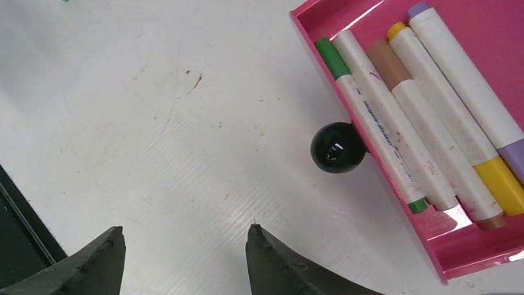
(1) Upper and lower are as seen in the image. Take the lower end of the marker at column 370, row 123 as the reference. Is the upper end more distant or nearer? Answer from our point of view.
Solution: More distant
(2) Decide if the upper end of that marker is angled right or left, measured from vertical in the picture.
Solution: Left
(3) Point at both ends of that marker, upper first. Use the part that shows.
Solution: column 319, row 39 and column 422, row 211
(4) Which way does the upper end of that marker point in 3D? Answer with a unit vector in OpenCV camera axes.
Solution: [-0.41, -0.85, 0.31]
